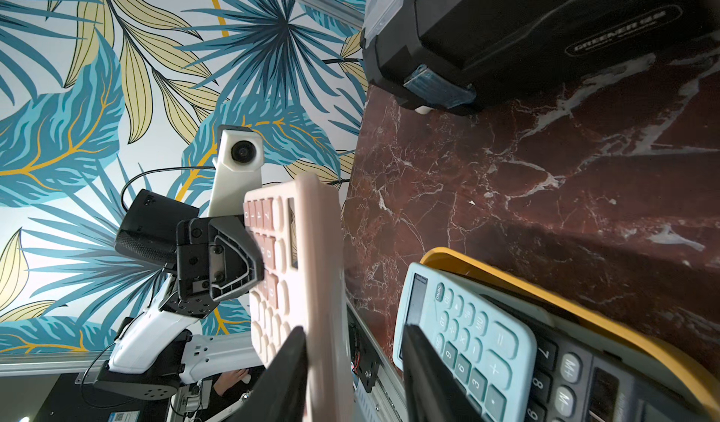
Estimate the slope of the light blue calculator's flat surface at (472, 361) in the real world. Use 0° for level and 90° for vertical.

6 deg

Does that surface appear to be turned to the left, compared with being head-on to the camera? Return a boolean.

true

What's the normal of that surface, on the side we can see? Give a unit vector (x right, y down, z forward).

[-0.92, -0.19, -0.33]

